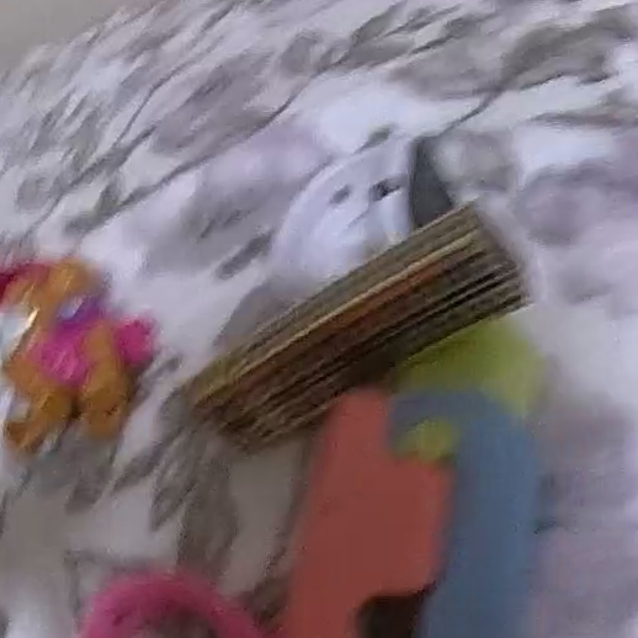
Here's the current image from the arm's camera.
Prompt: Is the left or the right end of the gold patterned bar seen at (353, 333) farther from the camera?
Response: Left.

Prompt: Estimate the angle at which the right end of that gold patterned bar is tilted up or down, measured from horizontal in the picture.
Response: 31° up.

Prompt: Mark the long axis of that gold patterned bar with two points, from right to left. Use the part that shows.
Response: (510, 245) and (203, 431)

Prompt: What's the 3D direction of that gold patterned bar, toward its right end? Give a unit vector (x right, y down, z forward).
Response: x=0.75, y=-0.47, z=-0.47

